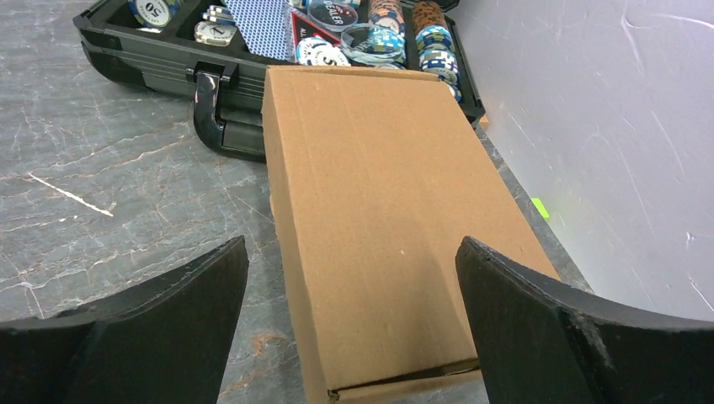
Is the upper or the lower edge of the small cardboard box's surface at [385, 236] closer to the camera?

lower

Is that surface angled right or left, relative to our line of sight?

right

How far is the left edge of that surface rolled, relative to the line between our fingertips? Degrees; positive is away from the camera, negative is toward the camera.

-15

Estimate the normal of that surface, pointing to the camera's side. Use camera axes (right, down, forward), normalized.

x=0.26, y=-0.63, z=-0.74

